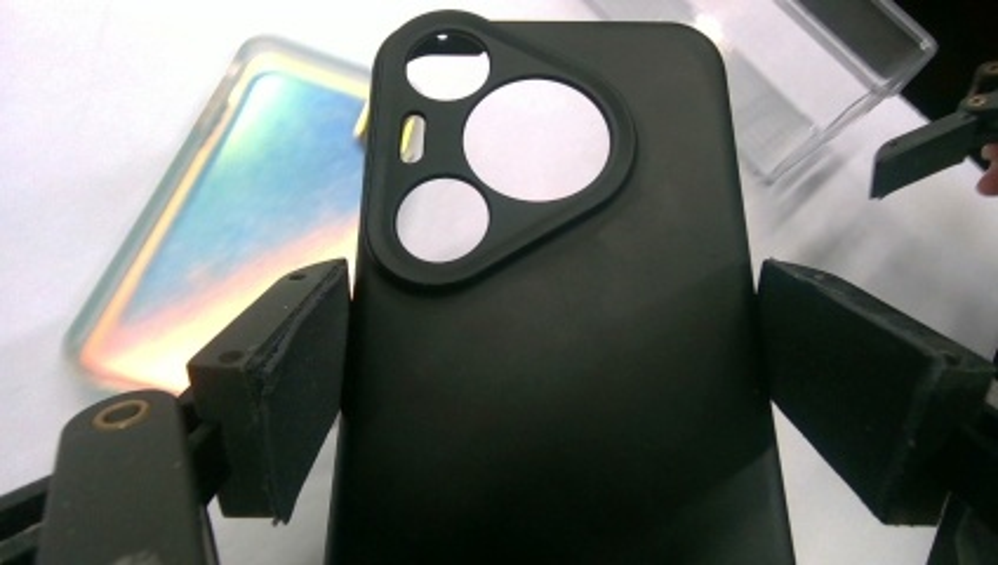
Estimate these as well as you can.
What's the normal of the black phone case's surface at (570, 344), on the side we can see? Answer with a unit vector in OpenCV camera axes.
[-0.03, -0.22, -0.98]
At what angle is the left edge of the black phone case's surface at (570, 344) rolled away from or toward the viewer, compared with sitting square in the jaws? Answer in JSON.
{"direction": "away", "degrees": 2}
